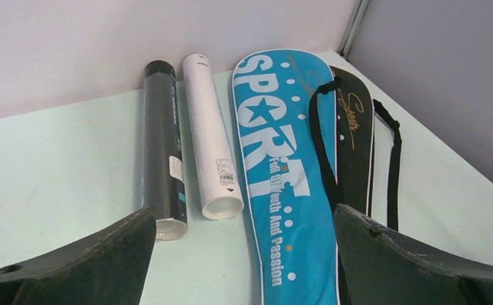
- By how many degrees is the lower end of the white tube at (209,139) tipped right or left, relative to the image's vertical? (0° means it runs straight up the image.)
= right by 11 degrees
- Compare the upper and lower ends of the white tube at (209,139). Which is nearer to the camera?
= the lower end
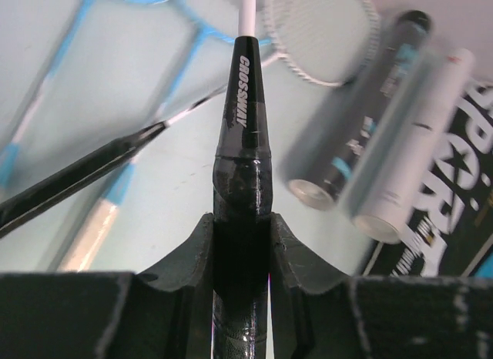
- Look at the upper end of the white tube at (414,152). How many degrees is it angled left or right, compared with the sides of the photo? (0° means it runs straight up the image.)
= right by 26 degrees
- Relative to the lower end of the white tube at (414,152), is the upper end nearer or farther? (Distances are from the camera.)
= farther
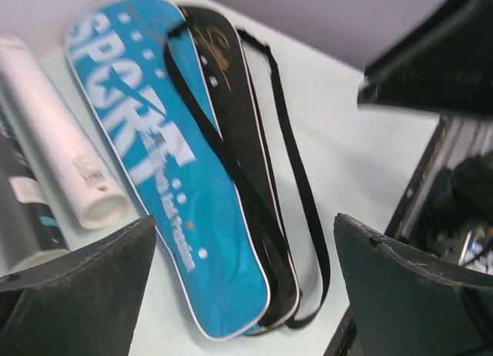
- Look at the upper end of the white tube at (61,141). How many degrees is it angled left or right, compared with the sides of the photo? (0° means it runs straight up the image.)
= left by 30 degrees
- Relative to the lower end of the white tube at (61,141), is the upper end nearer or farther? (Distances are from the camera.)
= farther
